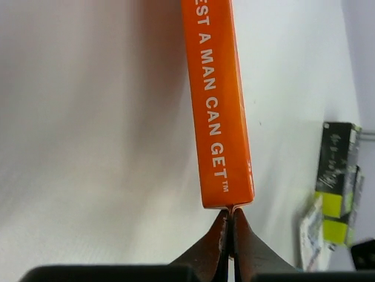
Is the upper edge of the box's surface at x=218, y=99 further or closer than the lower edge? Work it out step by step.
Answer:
Normal (right, down, forward): x=-0.33, y=-0.12, z=-0.94
Result: Further.
